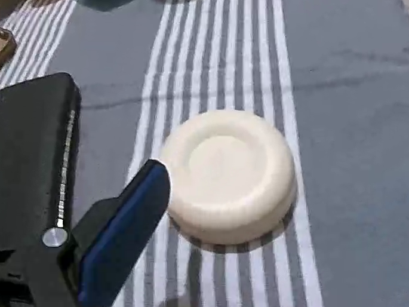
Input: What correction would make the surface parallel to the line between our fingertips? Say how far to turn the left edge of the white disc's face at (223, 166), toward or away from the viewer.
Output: 0 degrees
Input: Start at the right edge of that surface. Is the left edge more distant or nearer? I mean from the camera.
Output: more distant
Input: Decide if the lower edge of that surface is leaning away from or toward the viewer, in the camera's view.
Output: toward
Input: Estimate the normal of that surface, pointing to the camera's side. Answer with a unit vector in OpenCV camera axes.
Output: x=-0.24, y=-0.50, z=-0.83
